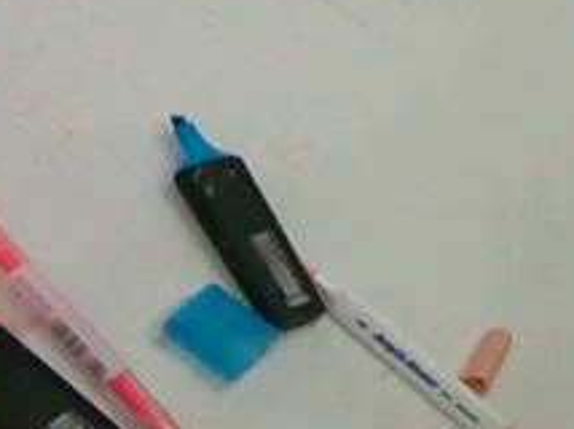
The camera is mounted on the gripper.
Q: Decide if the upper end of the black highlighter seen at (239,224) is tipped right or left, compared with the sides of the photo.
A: left
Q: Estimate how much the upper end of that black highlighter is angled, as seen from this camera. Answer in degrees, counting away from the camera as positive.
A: 21
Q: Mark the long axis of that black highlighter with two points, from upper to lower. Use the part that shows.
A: (174,116) and (301,326)
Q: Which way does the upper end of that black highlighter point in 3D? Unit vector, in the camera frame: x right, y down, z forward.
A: x=-0.45, y=-0.82, z=0.34
